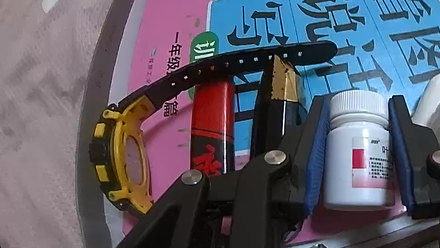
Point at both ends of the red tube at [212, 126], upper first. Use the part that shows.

[214, 76] and [214, 175]

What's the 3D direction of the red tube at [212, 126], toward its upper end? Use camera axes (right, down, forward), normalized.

(0.03, -0.94, 0.34)

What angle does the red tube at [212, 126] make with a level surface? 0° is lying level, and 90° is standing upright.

1 degree

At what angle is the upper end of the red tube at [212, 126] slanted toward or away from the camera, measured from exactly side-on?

20 degrees away

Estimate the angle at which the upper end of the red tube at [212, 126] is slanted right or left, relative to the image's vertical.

0 degrees

